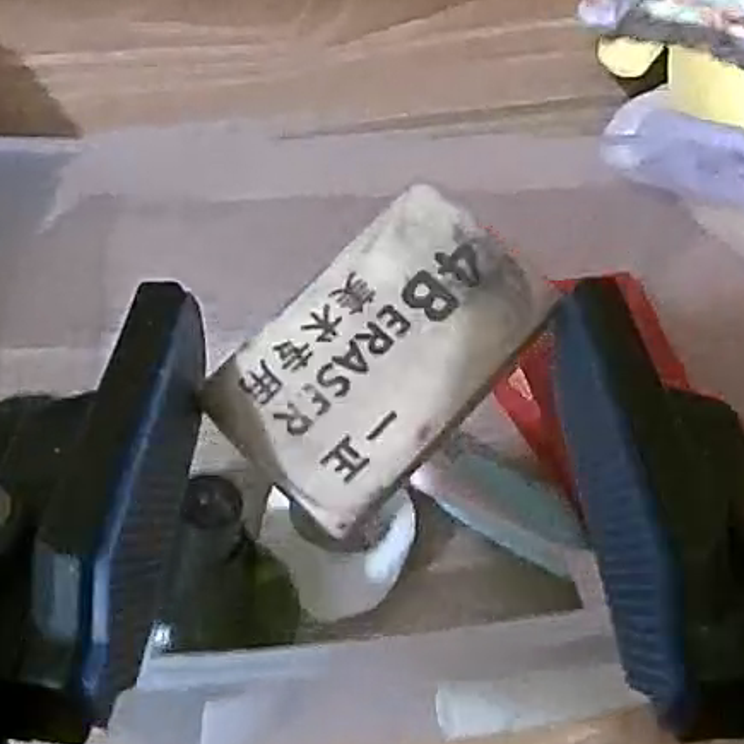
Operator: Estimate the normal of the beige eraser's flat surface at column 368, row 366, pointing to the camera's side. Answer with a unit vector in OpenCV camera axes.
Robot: [-0.07, -0.33, -0.94]
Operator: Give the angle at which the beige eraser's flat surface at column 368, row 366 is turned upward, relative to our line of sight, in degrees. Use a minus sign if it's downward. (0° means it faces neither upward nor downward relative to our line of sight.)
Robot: 20
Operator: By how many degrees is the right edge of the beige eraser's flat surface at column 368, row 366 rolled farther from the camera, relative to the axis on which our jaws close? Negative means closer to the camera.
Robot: -4
